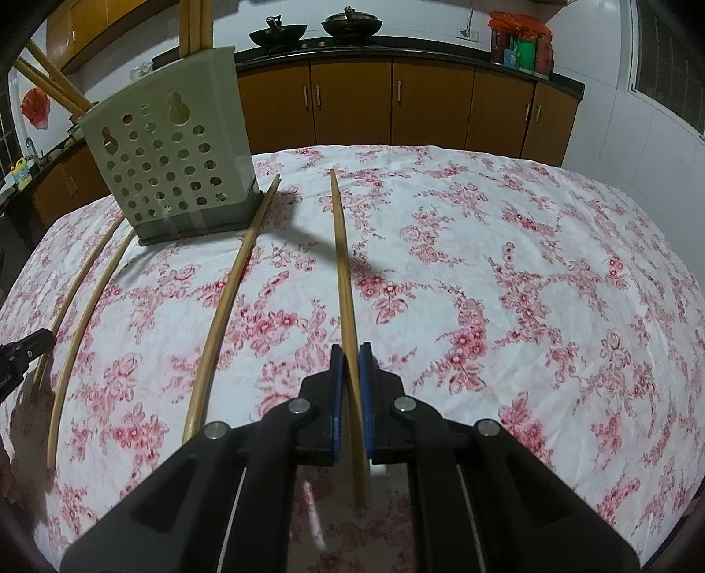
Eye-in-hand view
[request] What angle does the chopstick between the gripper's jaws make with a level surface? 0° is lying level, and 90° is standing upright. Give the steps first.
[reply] Ends: upper (334,168); lower (364,507)
Axis, lower to upper (right, down, forward): (-0.08, -0.75, 0.66)
Up: (-0.02, -0.65, -0.76)
Result: 1°
